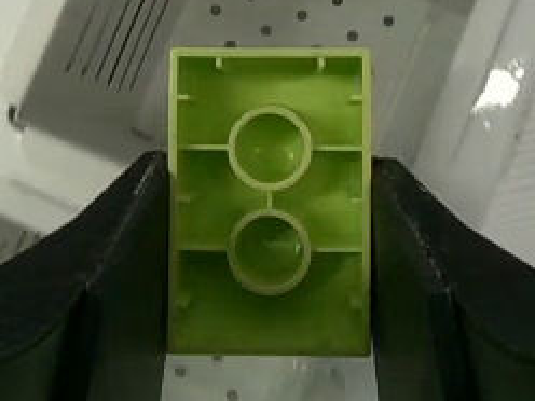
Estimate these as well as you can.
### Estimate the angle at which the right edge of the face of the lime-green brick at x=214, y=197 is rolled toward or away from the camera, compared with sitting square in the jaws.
0 deg.

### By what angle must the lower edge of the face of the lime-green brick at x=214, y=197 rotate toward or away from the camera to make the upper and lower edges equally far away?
0 deg.

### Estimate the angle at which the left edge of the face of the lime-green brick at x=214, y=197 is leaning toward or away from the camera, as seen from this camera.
Away from the camera by 4 deg.

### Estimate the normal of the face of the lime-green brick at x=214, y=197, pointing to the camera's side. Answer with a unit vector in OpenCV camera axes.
[-0.02, 0.00, -1.00]

